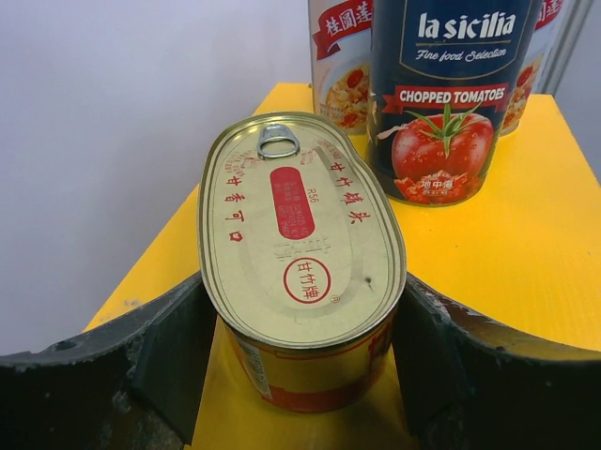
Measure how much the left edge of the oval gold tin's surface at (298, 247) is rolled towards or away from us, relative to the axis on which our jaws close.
2 deg away from us.
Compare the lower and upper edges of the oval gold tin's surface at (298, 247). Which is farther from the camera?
The upper edge.
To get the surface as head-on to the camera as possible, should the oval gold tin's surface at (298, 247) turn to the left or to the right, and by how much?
Turn it 5 deg to the right.
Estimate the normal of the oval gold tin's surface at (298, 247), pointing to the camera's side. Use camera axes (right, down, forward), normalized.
[-0.06, -0.72, -0.69]
